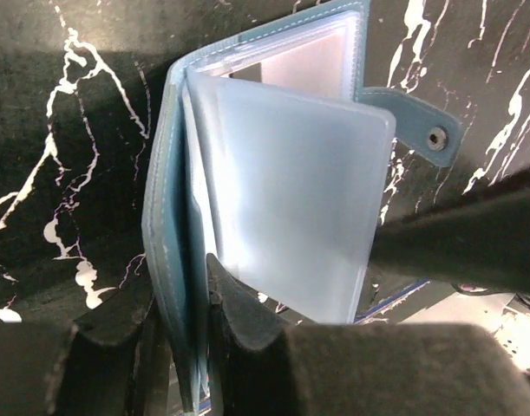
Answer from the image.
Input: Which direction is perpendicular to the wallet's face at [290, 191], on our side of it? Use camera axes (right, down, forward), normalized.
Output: (-0.43, 0.56, -0.71)
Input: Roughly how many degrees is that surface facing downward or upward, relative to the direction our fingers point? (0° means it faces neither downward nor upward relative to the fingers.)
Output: Upward by 7 degrees.
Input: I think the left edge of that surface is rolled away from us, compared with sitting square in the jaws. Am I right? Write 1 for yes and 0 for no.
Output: 1
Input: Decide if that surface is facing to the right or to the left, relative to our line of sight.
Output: To the left.
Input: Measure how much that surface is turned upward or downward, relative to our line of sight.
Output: Downward by 35 degrees.
